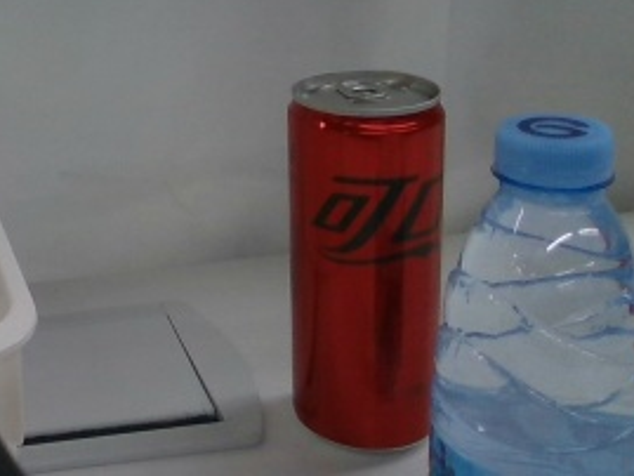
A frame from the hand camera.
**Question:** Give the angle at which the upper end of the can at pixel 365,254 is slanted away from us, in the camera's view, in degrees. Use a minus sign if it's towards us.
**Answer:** -31

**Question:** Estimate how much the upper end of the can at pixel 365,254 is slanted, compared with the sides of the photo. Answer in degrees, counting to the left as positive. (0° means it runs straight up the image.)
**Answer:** 0

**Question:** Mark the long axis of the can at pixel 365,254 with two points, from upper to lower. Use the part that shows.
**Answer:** 366,70 and 365,449

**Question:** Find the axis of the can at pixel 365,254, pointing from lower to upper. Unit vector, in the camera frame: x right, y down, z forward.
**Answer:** x=0.02, y=-0.87, z=-0.49

